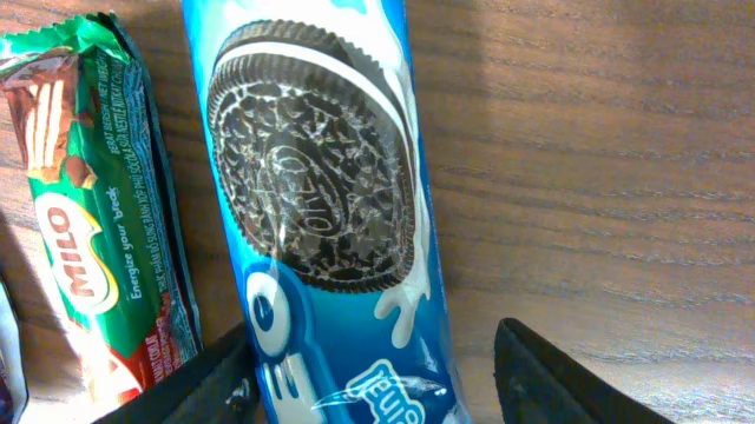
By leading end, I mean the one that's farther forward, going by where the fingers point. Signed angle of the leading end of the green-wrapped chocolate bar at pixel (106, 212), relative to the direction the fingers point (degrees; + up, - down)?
70
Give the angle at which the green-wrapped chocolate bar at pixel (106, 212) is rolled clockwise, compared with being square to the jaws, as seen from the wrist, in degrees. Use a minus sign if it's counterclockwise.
-13
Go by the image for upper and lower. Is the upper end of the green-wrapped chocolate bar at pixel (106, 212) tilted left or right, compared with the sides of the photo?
left
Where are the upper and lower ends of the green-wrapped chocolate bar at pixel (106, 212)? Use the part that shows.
(52, 10) and (155, 391)
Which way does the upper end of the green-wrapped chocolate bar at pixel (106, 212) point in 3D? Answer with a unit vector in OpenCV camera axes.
x=-0.21, y=-0.97, z=-0.08
